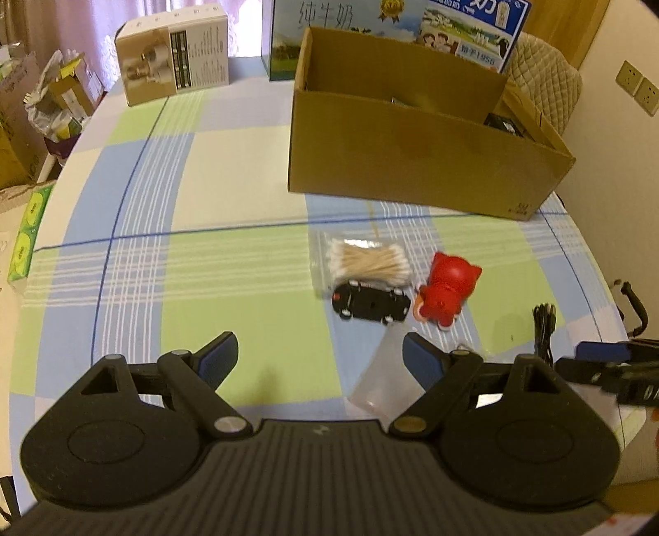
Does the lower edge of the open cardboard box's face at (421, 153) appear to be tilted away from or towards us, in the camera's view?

away

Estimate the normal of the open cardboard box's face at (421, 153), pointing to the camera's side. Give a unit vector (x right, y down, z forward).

[0.01, 0.88, -0.47]

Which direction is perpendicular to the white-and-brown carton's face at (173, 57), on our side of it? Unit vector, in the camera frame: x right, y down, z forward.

[0.37, 0.84, -0.40]

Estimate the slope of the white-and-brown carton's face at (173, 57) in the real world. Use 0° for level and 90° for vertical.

89°

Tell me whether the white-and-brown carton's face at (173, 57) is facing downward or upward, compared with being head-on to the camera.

down

